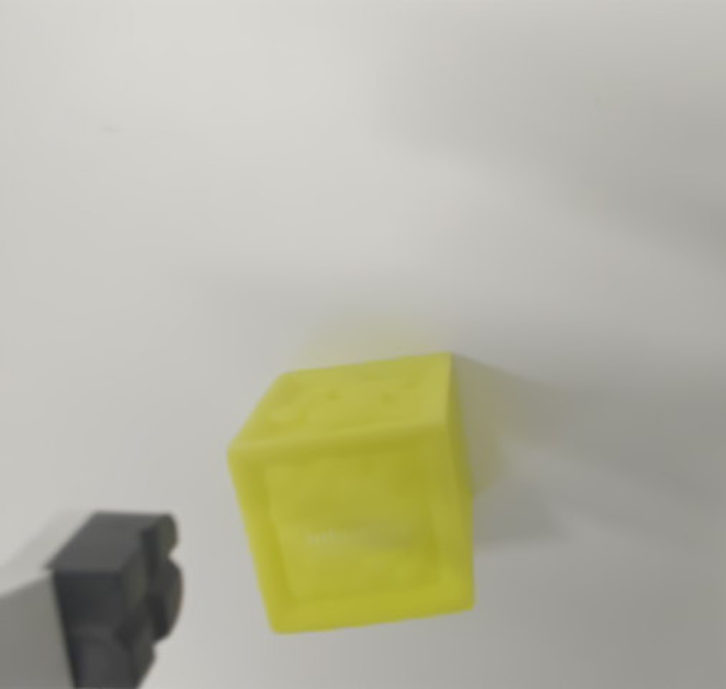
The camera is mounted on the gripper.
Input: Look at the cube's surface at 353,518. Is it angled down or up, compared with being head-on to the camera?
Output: Down.
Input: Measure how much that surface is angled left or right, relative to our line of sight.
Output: 10° left.
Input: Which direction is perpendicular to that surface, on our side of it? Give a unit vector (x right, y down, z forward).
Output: x=-0.15, y=0.25, z=-0.96
